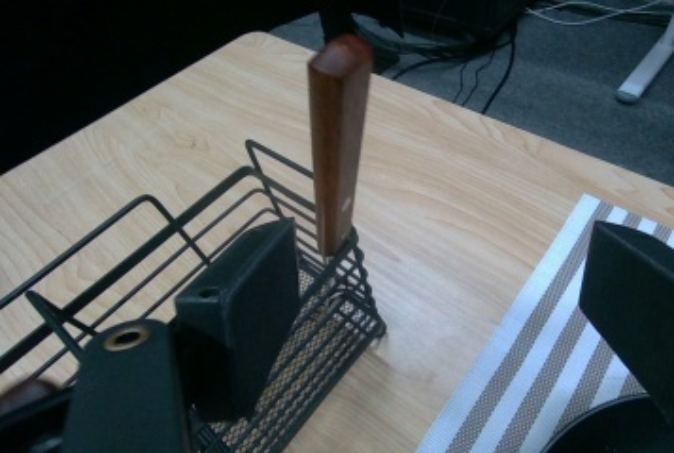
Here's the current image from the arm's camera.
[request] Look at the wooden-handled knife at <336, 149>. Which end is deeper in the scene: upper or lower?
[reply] Lower
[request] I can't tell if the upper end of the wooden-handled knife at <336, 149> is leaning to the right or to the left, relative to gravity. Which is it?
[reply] Right
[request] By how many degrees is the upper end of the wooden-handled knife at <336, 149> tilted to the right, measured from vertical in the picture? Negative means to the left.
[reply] 1
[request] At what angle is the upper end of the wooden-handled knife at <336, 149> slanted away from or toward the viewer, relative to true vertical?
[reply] 12 degrees toward
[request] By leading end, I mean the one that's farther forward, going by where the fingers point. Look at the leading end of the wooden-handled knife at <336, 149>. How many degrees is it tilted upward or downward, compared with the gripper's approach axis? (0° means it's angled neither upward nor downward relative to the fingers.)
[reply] 48 degrees down
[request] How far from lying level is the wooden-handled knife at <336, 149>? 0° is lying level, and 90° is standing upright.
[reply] 75 degrees
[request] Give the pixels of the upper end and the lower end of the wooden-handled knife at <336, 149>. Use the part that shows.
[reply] <339, 33> and <333, 256>
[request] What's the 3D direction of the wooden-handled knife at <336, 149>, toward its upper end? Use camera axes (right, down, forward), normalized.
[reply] (0.02, -0.49, -0.87)
